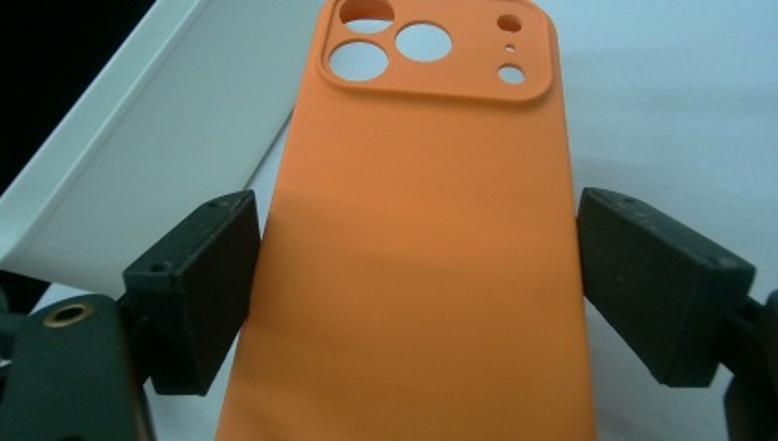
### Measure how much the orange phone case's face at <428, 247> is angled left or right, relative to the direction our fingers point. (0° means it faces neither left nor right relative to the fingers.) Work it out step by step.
Normal (right, down, forward): (0.01, -0.31, -0.95)
Fingers: (-0.01, -0.31, 0.95)
Result: 0°

